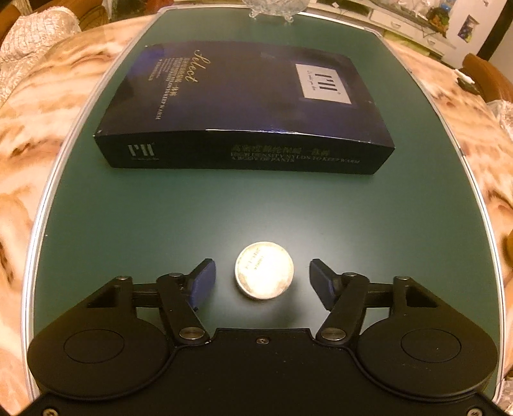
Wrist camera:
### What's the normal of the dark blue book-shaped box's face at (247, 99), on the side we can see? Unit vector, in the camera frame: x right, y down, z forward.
[0.10, -0.41, -0.90]

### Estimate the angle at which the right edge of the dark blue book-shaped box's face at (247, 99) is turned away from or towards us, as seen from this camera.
7 deg away from us

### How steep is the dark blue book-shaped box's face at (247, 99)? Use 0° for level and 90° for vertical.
1 deg

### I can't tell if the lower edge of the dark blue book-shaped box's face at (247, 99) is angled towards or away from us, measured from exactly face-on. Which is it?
Towards us

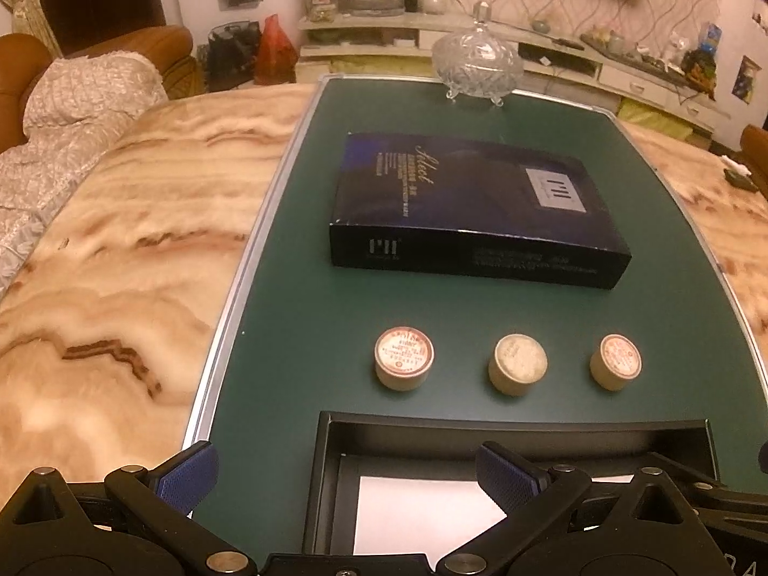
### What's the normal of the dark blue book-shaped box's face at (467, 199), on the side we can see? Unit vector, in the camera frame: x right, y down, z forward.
[0.03, -0.65, -0.76]

